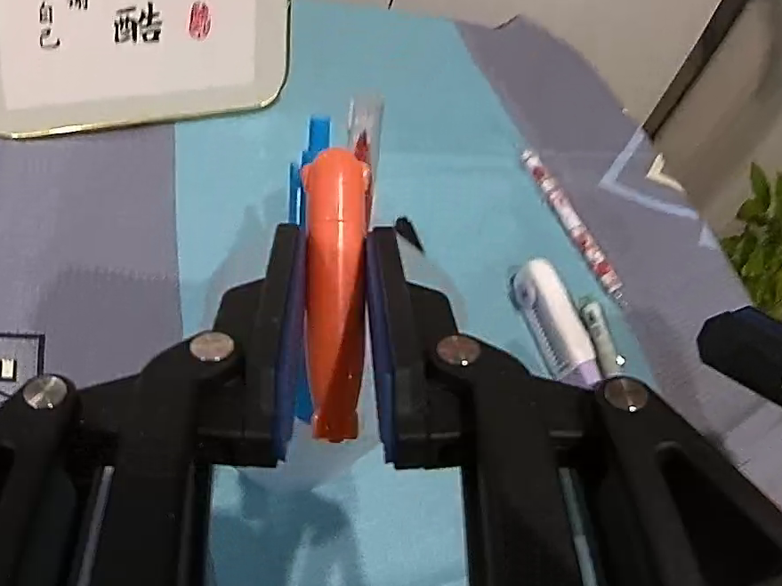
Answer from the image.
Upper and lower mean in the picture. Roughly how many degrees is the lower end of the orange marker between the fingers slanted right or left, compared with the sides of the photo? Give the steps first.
Ends: lower 339,443; upper 333,148
Result: right by 1 degree
